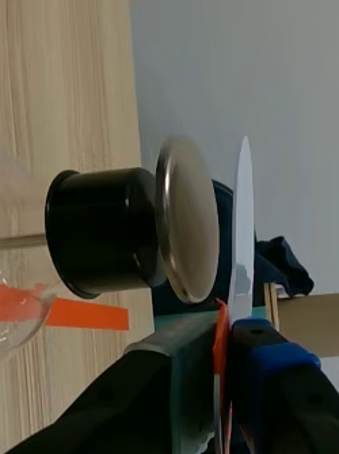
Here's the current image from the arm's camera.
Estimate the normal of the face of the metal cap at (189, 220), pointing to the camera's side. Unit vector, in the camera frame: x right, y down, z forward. x=0.92, y=-0.12, z=-0.38
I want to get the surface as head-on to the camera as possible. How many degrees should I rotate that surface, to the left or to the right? turn it 70 degrees left
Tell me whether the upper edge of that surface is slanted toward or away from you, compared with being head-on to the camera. away
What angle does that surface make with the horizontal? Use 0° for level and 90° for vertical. 4 degrees
